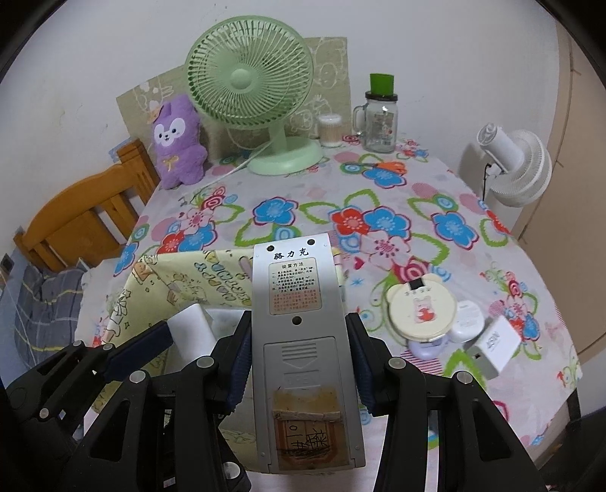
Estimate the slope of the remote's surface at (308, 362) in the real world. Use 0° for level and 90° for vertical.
4 degrees

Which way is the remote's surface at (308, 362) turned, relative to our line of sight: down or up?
up

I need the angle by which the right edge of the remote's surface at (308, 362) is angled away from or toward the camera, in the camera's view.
toward by 6 degrees

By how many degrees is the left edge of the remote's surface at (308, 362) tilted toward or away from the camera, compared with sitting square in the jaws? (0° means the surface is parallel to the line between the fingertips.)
away by 8 degrees

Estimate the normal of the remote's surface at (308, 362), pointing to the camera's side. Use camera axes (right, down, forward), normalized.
(-0.13, -0.62, -0.77)

